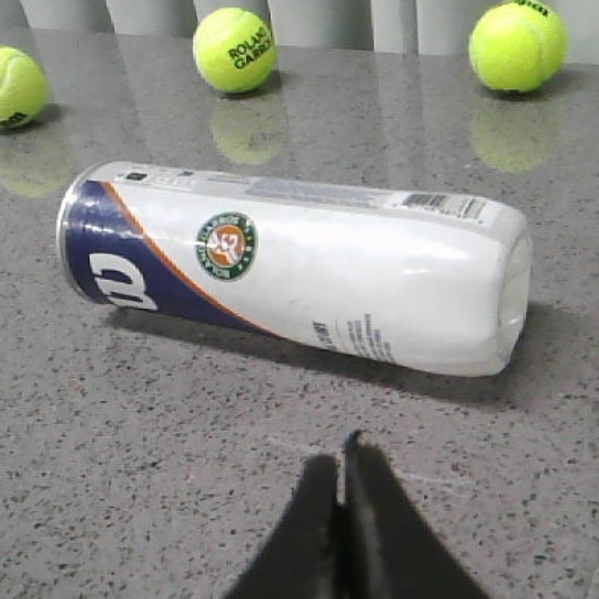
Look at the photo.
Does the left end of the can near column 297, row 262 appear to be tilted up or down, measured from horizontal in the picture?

up

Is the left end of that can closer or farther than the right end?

farther

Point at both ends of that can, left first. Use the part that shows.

column 58, row 216 and column 526, row 307

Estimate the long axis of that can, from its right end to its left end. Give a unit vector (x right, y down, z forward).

(-0.90, -0.19, 0.40)

